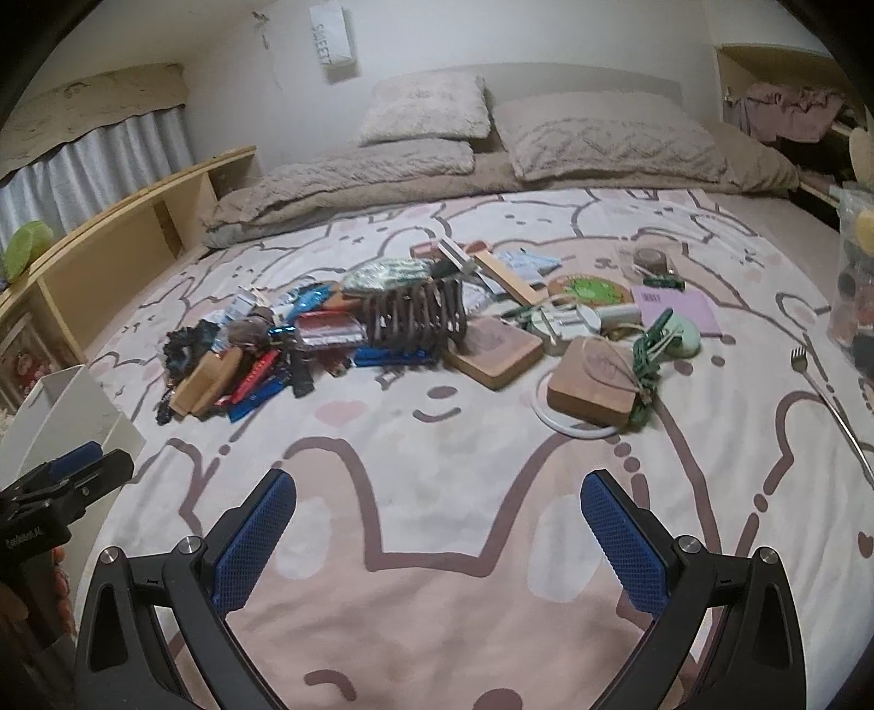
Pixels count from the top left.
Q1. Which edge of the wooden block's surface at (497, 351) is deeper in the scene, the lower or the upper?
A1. the upper edge

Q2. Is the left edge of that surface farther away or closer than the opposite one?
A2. farther away

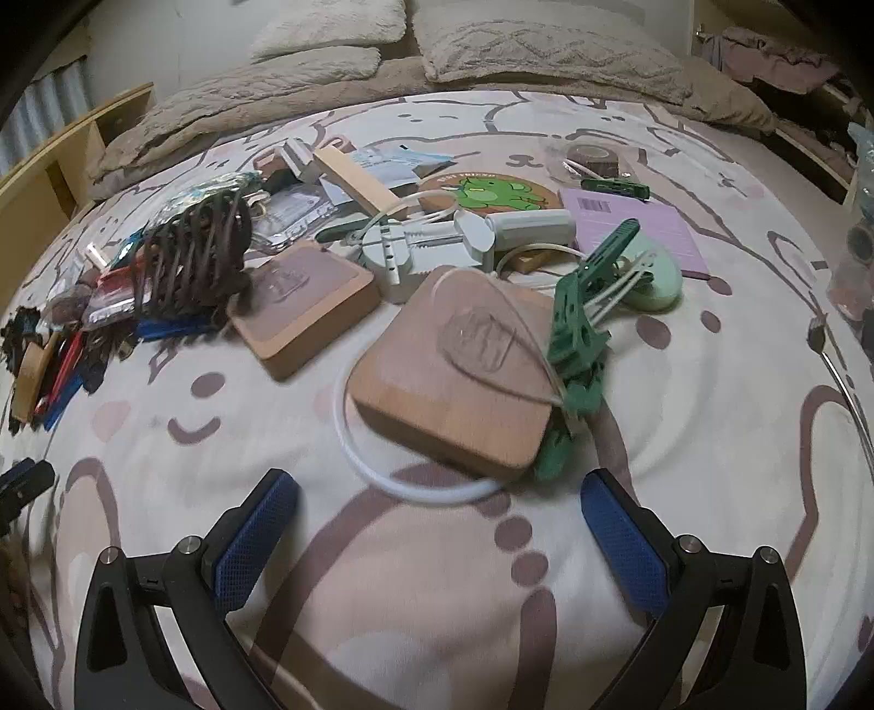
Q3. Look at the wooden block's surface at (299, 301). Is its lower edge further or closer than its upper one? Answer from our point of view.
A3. closer

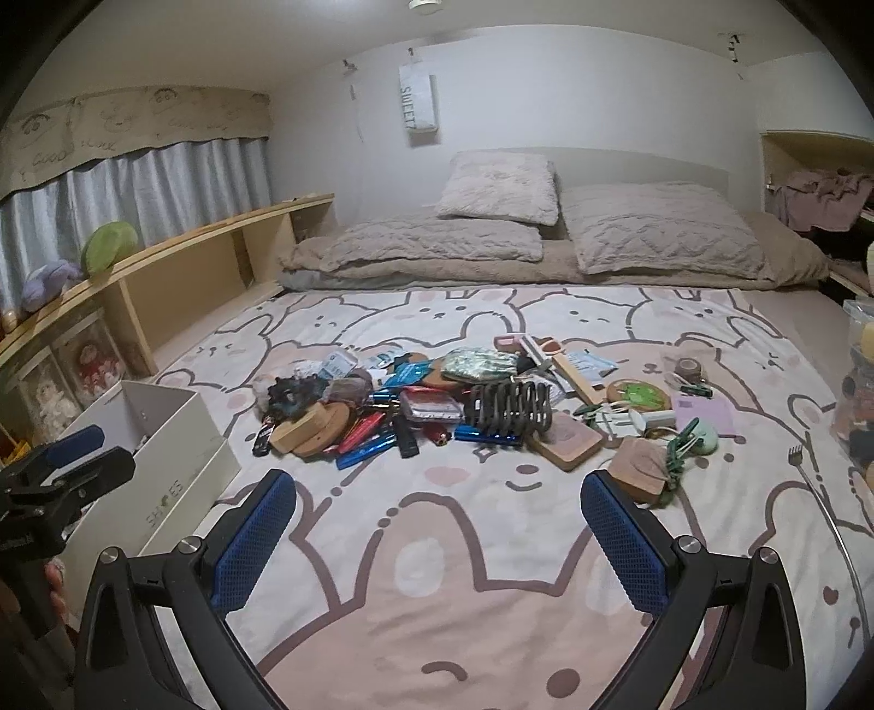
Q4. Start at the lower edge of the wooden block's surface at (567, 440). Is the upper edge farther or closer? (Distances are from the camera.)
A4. farther

